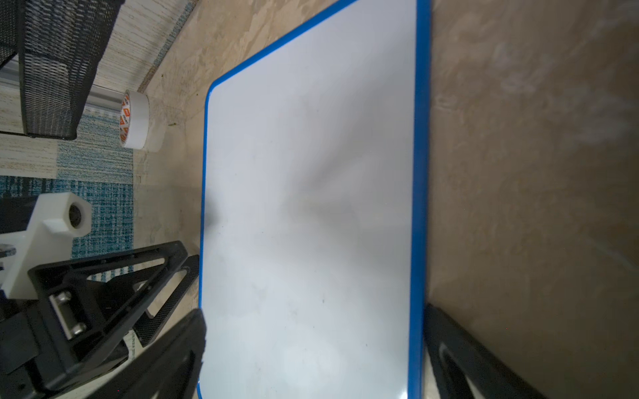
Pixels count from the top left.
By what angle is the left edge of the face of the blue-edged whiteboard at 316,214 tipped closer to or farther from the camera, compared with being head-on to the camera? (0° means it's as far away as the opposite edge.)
39° farther.

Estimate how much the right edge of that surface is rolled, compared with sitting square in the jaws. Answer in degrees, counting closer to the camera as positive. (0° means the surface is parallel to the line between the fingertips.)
38

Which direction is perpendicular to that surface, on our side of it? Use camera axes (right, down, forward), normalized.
(-0.61, -0.02, -0.79)

